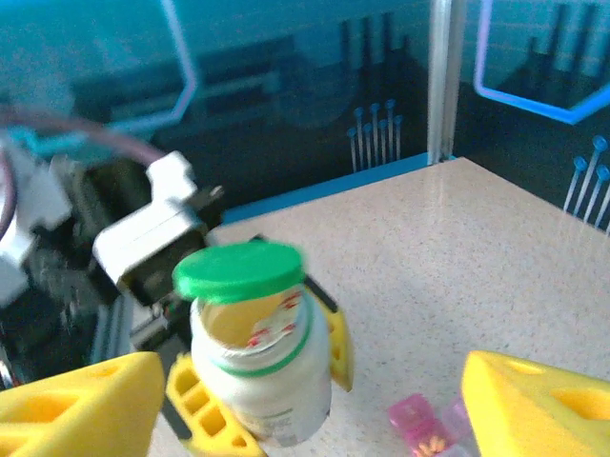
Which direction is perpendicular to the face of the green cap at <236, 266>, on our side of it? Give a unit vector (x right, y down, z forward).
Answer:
x=-0.07, y=-0.95, z=-0.30
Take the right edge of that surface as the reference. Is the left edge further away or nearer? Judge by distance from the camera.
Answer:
Further away.
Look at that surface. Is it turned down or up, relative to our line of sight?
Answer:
Up.
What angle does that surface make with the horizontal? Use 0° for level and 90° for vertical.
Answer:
17 degrees.
